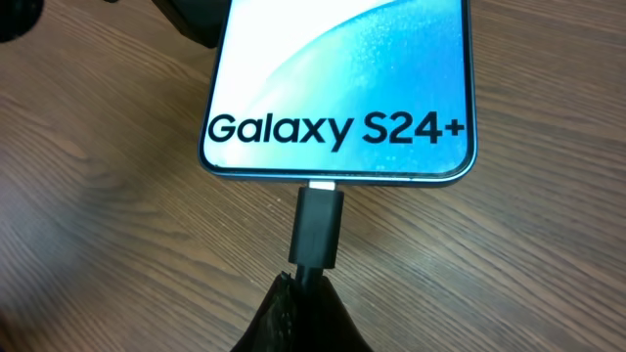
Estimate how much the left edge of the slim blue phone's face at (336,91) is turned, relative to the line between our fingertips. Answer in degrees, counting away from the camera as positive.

10

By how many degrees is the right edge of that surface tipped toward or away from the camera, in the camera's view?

Toward by 7 degrees.

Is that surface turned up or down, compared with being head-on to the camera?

Up.

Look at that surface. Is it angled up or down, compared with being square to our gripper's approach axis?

Up.

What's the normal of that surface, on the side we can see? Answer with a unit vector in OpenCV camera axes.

x=-0.17, y=-0.22, z=-0.96

